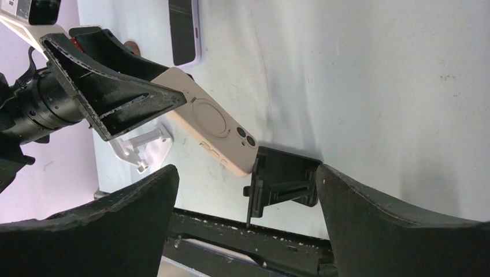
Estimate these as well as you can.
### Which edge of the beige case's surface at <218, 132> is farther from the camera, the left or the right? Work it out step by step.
Normal (right, down, forward): [0.57, -0.46, -0.68]
Result: Right

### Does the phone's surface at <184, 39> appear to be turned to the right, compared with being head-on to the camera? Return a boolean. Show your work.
Normal (right, down, forward): [-0.59, 0.09, -0.80]
Result: False

